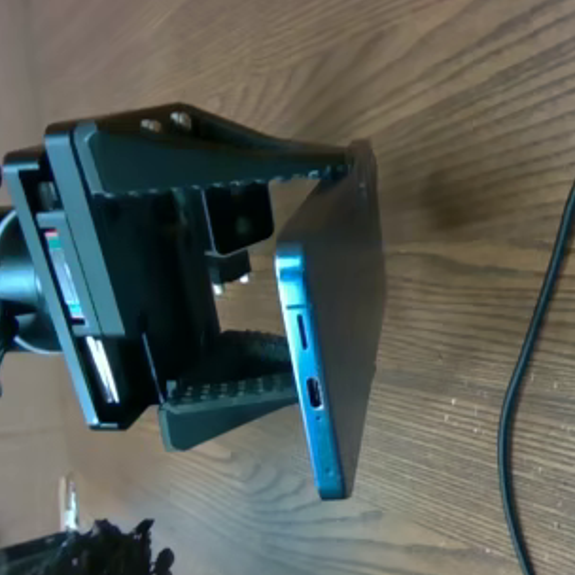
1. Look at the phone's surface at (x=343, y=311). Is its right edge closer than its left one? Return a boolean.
False
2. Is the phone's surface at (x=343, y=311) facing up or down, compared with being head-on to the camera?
Up.
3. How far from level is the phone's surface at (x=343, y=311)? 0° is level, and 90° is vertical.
51°.
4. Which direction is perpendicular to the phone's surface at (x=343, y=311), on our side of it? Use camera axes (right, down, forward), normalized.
(0.96, -0.09, -0.28)
